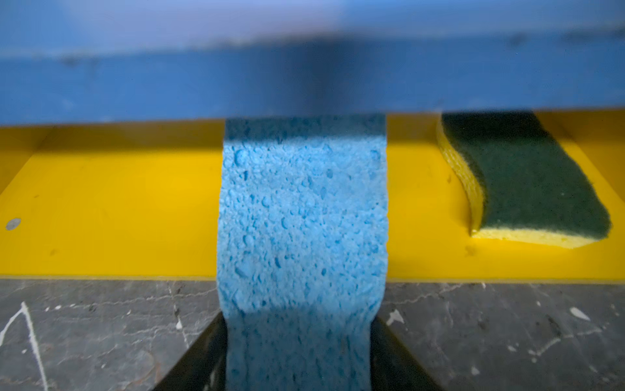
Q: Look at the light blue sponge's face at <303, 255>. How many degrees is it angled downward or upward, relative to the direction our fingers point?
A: 34 degrees up
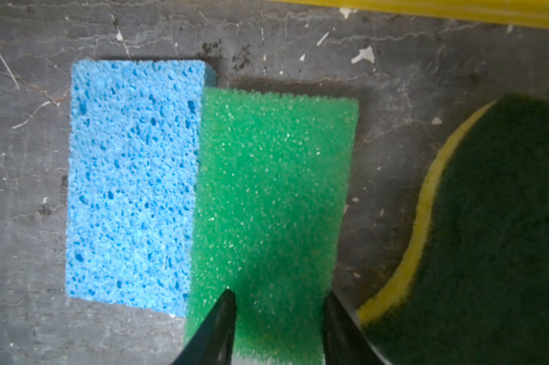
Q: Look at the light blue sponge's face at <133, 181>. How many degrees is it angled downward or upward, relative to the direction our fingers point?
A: 24 degrees up
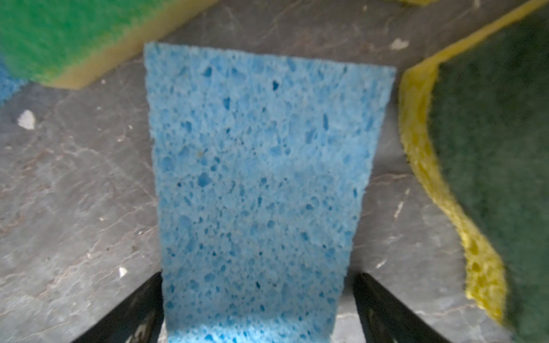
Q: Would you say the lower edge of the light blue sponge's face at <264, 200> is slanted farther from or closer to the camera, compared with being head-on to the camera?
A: farther
